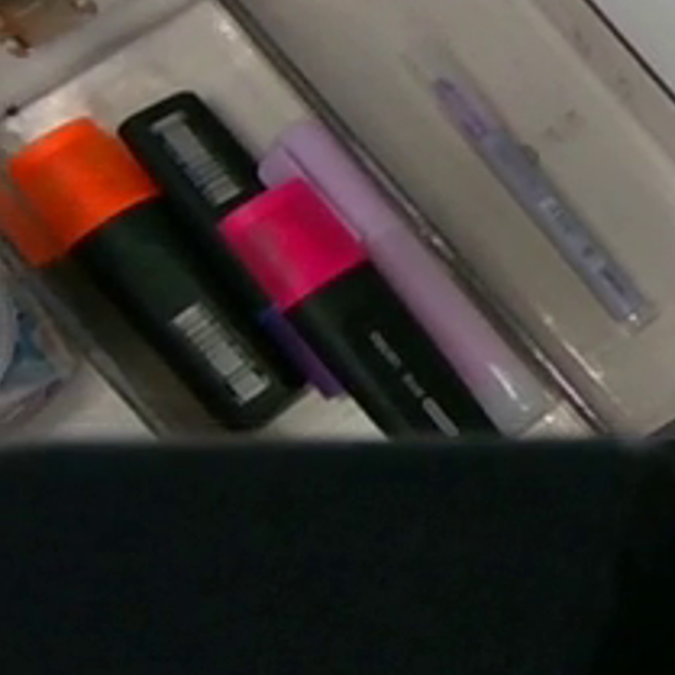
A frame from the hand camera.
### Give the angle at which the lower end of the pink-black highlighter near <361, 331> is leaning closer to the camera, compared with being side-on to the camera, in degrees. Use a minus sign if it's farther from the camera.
5

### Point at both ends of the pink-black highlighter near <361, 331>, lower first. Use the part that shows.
<469, 458> and <250, 199>

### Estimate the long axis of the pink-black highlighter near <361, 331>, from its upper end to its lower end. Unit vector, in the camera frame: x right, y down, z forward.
x=0.61, y=0.78, z=-0.09

